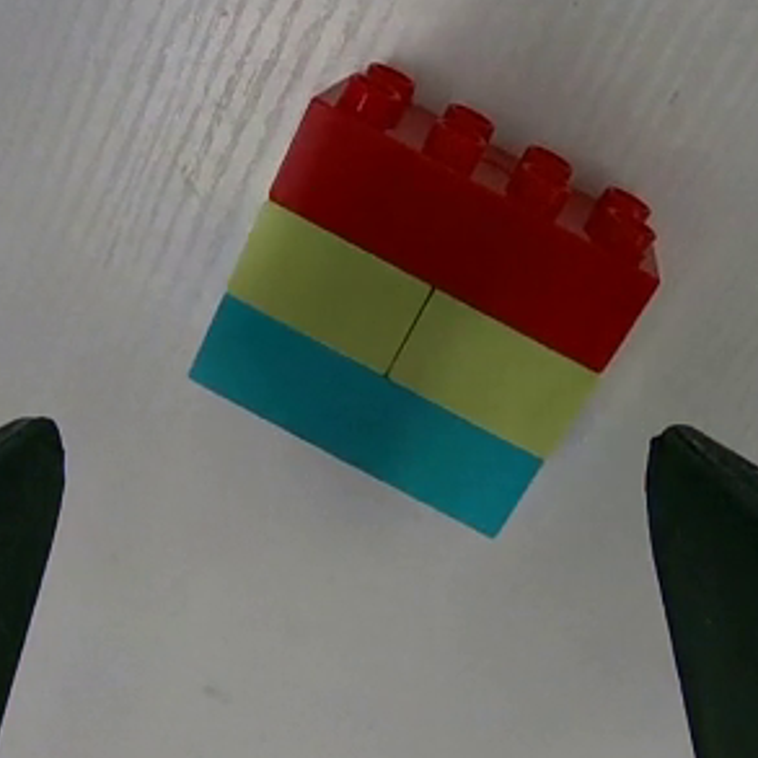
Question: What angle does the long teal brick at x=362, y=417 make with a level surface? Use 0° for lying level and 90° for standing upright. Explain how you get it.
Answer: Ends: right x=520, y=504; left x=206, y=330
Axis, left to right (right, down, forward): [0.87, 0.48, 0.04]
Up: [-0.19, 0.41, -0.89]
Result: 0 deg

